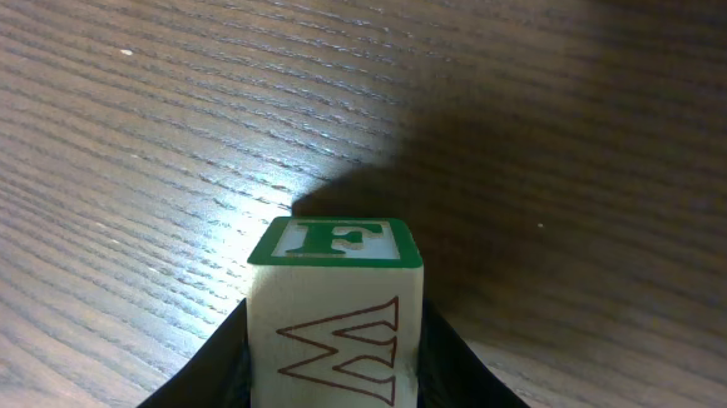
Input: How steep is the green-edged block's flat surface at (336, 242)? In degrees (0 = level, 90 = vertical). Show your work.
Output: Normal (right, down, forward): x=0.02, y=-0.96, z=-0.29
Up: x=-0.14, y=0.23, z=-0.96
Result: 87 degrees
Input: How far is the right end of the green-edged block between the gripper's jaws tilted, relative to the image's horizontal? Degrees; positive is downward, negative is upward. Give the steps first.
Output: Ends: right (421, 242); left (249, 240)
Result: 1
